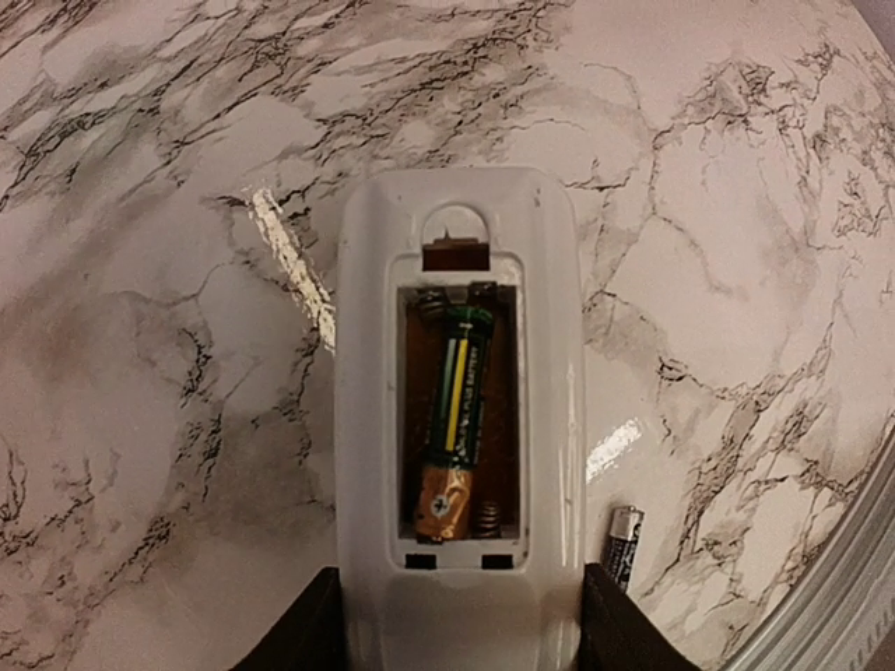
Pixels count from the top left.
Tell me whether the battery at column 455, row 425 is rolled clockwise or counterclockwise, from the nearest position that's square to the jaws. CW.
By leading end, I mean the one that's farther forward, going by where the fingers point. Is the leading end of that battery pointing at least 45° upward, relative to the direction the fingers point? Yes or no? Yes.
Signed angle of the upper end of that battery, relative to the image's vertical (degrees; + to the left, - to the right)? -8
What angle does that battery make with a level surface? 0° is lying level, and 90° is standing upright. 1°.
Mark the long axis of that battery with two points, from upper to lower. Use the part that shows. column 471, row 307 and column 439, row 542
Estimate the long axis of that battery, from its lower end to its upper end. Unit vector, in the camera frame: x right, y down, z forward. (0.14, -0.97, 0.18)
